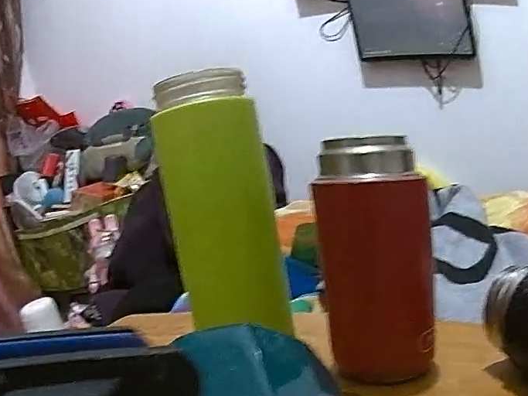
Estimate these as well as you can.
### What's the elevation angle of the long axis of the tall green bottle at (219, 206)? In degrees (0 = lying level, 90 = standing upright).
88°

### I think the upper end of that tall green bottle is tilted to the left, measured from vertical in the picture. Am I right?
Yes

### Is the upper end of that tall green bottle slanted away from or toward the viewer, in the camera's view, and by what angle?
Toward by 5°

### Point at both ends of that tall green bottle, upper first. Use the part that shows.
(189, 72) and (249, 342)

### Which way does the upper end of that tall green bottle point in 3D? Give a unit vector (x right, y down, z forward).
(-0.18, -0.98, -0.07)

